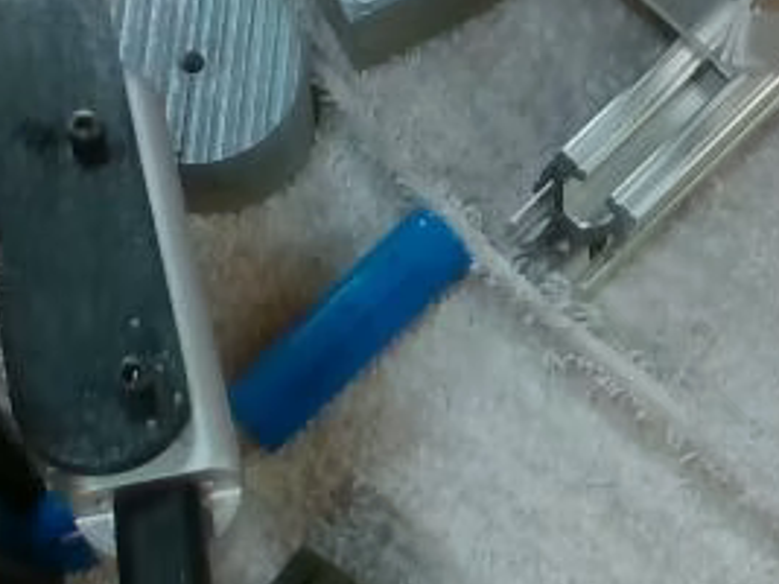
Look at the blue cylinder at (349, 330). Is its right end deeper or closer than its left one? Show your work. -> Ends: right (455, 234); left (243, 427)
Axis, left to right (right, down, forward): x=0.72, y=-0.66, z=0.21
Result: Deeper
